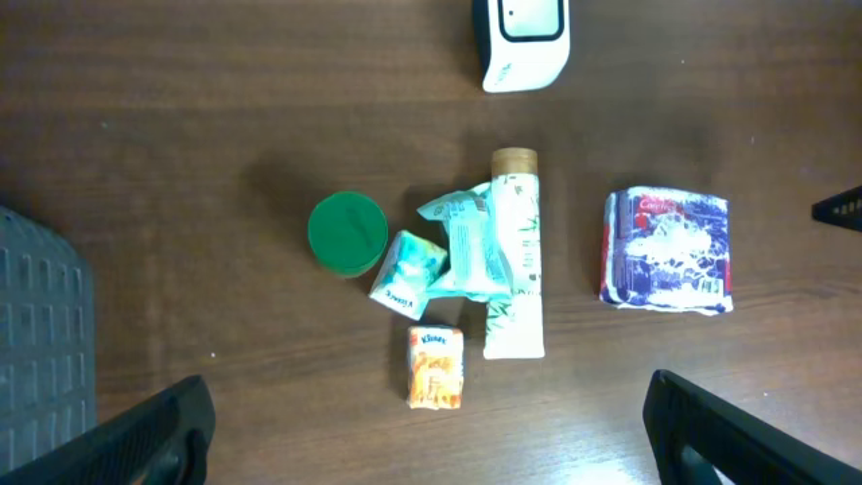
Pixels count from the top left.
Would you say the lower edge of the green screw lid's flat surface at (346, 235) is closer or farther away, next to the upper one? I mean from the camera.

Closer.

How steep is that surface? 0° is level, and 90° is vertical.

1 degree.

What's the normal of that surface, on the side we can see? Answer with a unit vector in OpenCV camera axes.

(0.20, -0.15, -0.97)

